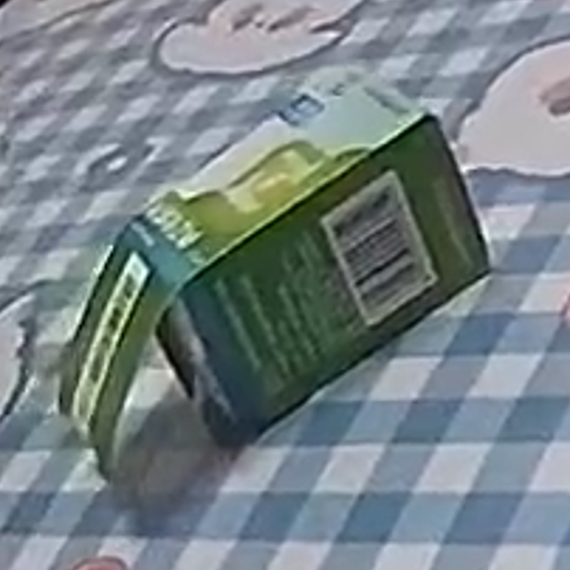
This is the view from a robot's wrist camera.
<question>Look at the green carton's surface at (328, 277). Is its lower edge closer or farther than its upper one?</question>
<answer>farther</answer>
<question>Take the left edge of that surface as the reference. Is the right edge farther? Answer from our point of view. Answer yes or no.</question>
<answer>yes</answer>
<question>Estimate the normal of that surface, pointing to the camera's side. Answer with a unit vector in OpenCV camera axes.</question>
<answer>[0.37, 0.39, -0.84]</answer>
